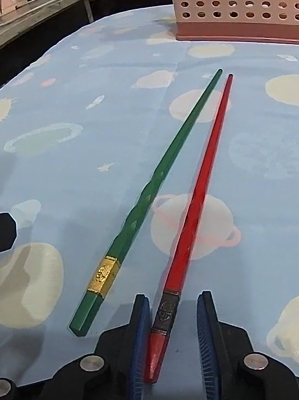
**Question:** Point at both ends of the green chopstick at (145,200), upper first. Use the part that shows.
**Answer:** (221,69) and (75,335)

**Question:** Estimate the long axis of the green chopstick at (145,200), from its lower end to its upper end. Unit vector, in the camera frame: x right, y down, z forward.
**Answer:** (0.39, -0.73, 0.56)

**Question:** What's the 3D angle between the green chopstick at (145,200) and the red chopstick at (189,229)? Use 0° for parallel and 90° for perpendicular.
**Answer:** 6°

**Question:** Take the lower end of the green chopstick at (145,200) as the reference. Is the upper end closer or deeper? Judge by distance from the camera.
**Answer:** Deeper

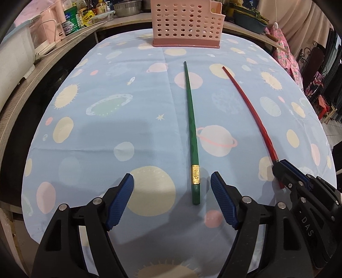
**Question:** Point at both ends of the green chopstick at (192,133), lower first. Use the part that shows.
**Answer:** (196,205) and (184,61)

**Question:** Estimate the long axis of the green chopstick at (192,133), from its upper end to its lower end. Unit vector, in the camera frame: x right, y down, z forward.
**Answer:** (-0.02, 0.88, -0.48)

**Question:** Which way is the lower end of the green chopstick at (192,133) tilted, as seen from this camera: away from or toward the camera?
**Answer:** Toward

